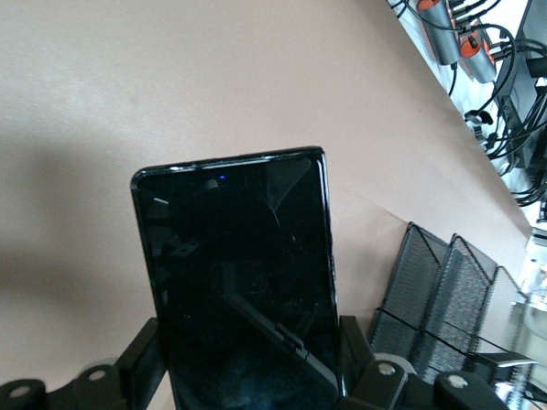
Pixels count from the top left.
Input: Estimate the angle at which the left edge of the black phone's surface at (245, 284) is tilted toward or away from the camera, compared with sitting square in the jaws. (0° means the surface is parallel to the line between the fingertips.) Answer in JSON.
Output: {"direction": "toward", "degrees": 4}
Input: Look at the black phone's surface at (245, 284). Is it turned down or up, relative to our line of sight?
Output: down
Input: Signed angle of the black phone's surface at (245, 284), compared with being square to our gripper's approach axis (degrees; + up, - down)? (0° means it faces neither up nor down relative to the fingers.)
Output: -5
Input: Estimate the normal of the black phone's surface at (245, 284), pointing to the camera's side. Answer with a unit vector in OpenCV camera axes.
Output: x=0.07, y=0.20, z=-0.98
